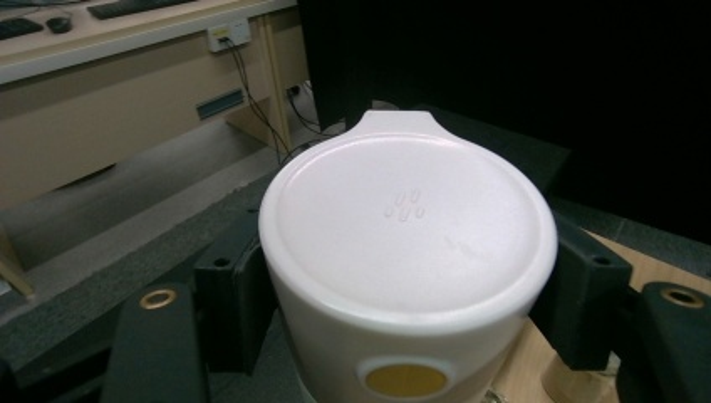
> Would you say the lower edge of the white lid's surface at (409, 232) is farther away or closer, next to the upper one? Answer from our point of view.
closer
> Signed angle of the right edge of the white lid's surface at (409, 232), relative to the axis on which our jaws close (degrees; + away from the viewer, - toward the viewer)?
2
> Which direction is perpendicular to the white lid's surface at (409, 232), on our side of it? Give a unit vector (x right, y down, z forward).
[0.03, -0.70, -0.72]
